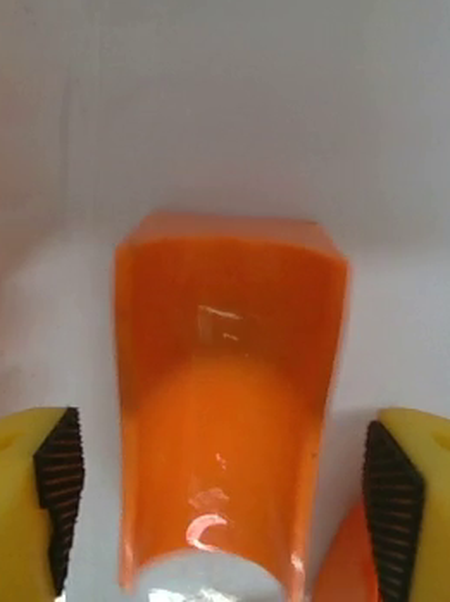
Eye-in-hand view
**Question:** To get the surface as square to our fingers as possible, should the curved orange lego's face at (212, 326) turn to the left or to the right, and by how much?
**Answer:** turn it 2° left

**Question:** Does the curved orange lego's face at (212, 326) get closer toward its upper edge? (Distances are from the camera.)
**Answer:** yep

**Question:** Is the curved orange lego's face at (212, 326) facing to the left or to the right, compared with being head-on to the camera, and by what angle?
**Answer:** 1° right

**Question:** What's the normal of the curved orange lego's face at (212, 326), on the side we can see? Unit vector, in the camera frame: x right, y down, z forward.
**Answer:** [0.03, 0.42, -0.91]

